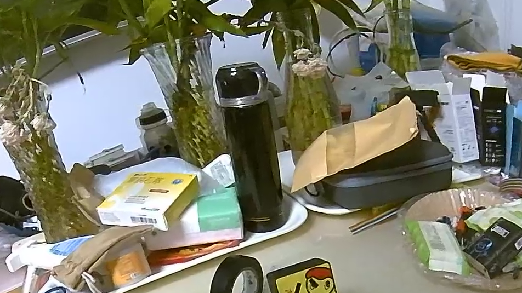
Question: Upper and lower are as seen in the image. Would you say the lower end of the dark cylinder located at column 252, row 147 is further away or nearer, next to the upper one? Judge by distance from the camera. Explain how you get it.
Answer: Ends: lower column 266, row 231; upper column 236, row 64
Axis, upper to lower (right, down, forward): (0.15, 0.95, 0.29)
Result: further away

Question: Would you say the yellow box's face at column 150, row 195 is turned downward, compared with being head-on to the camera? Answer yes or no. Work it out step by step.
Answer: Normal (right, down, forward): (-0.09, -0.89, -0.44)
Result: no

